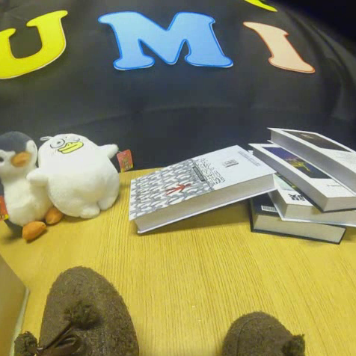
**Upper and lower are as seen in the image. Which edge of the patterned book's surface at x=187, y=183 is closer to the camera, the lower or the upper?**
The lower edge.

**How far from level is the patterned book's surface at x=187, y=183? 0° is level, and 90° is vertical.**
15°.

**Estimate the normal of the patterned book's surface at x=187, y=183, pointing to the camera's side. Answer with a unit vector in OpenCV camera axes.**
x=-0.36, y=-0.84, z=-0.41

